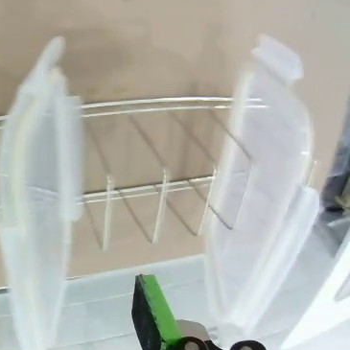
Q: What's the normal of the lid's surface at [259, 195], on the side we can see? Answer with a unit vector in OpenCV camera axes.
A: [-0.98, -0.07, -0.20]
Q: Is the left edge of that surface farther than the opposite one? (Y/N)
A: Y
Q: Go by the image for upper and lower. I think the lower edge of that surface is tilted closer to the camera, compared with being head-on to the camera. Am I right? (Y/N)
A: Y
